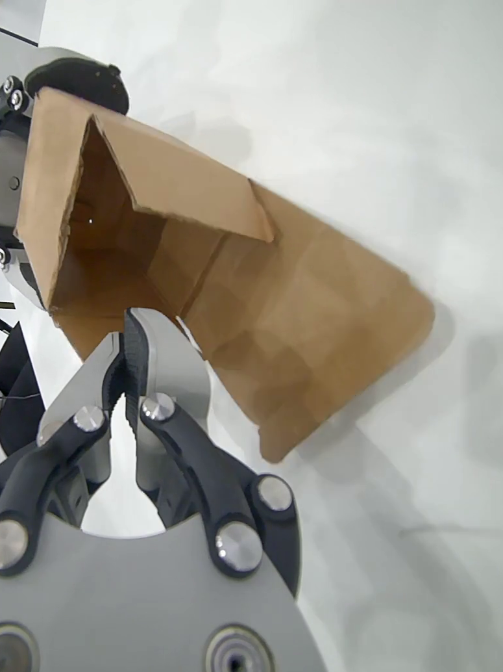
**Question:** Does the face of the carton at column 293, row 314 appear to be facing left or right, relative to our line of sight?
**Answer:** left

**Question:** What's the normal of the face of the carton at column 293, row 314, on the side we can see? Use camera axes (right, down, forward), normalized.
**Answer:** (-0.58, 0.02, -0.81)

